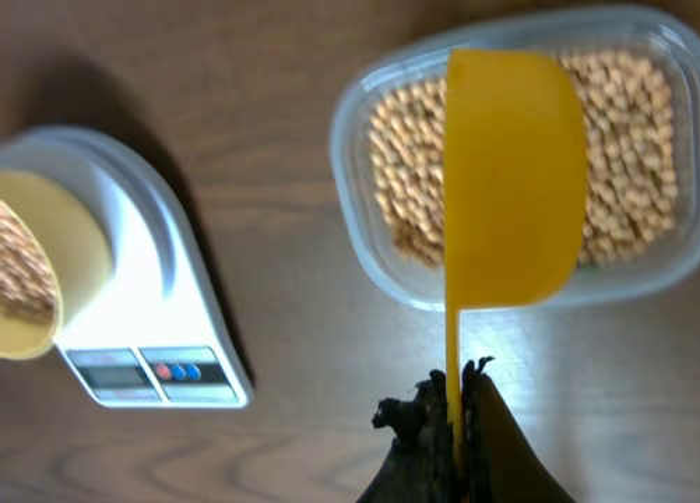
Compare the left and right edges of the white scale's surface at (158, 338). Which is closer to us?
The right edge.
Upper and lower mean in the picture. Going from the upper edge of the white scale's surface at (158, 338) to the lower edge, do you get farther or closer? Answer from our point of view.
Farther.
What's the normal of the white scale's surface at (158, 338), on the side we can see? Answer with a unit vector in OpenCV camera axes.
(-0.35, 0.45, -0.82)
